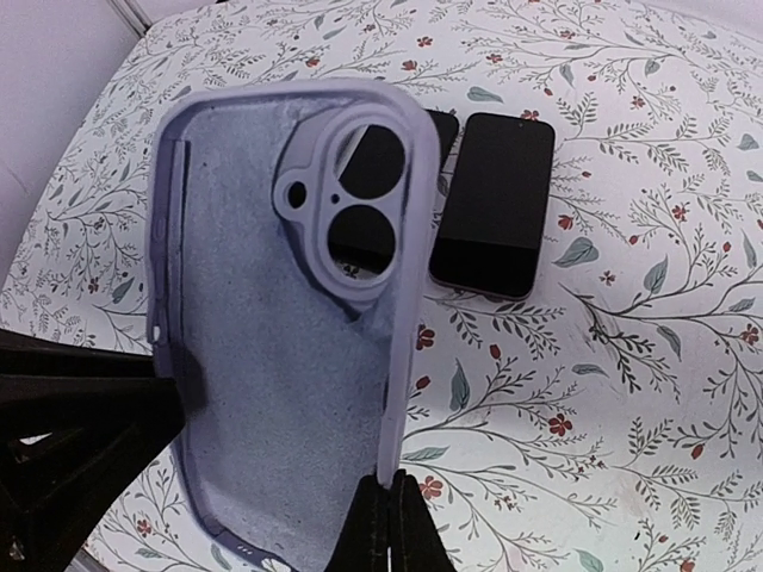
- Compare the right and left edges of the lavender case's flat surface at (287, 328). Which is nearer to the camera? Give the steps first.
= Normal (right, down, forward): (-0.34, 0.19, -0.92)
Result: The right edge.
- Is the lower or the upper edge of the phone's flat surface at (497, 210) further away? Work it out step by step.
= Normal (right, down, forward): (-0.22, -0.31, -0.92)
Result: The upper edge.
